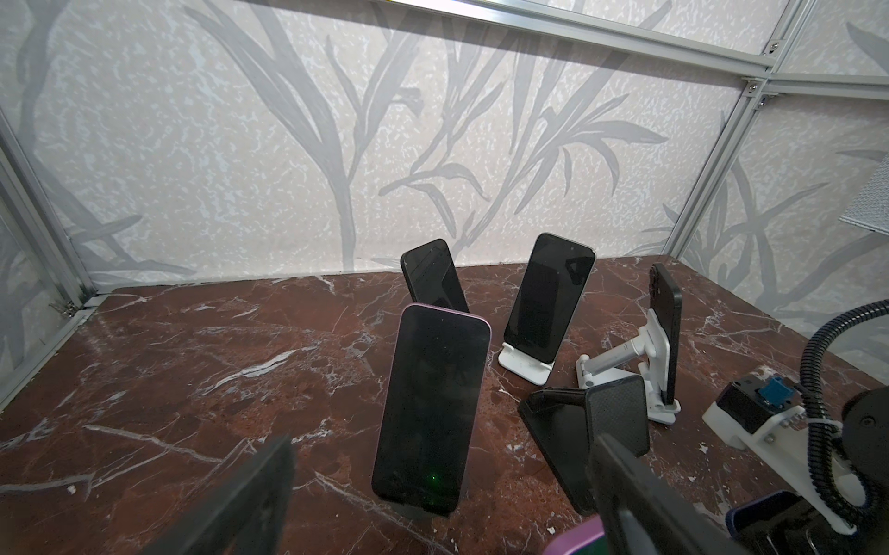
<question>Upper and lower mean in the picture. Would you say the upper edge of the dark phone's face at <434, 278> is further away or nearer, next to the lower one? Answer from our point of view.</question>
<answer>further away</answer>
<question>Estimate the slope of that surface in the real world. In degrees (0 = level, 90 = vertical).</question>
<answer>55°</answer>
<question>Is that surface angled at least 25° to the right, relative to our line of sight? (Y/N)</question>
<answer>Y</answer>
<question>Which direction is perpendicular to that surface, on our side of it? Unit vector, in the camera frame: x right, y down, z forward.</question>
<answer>[0.72, -0.15, -0.68]</answer>
